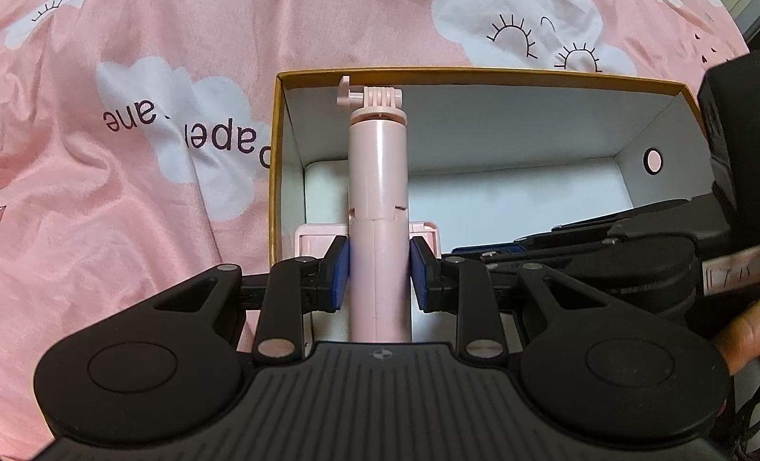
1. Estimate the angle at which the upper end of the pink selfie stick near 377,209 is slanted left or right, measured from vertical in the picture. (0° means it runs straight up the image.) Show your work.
Ends: upper 377,75; lower 378,343
Result: 0 degrees
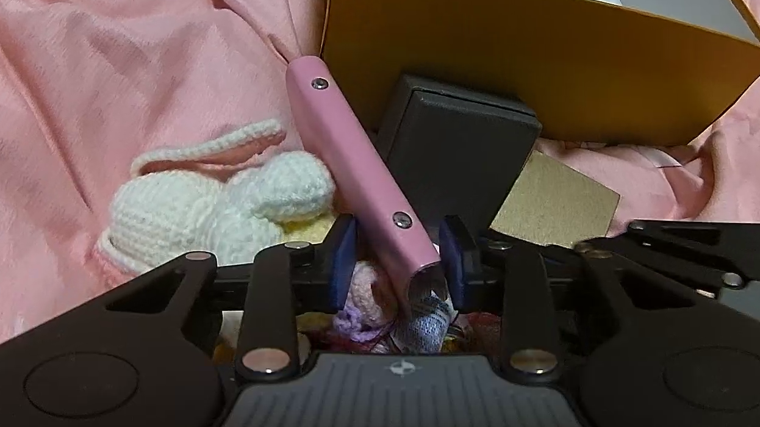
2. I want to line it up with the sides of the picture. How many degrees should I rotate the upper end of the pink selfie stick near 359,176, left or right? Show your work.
Ends: upper 293,60; lower 429,290
Result: turn it 31 degrees right
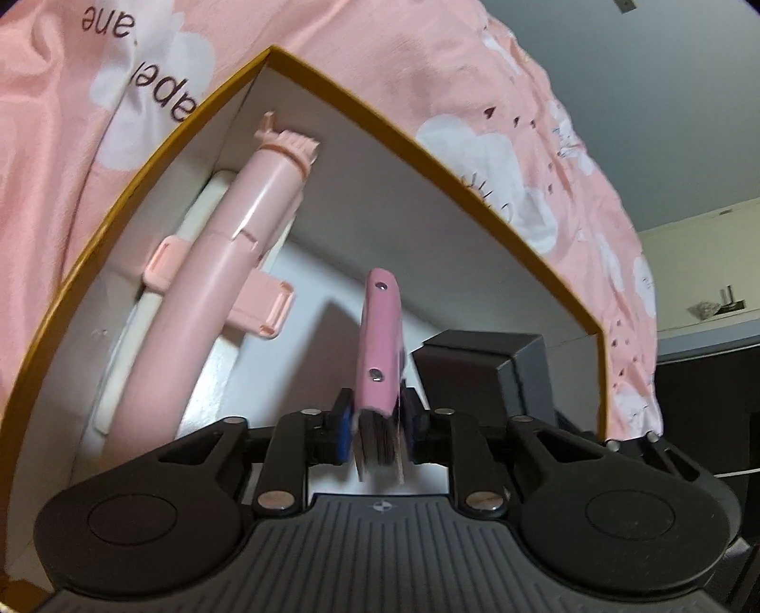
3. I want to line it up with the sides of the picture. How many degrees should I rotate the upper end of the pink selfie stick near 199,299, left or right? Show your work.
Ends: upper 305,134; lower 125,478
Result: turn it 28 degrees left
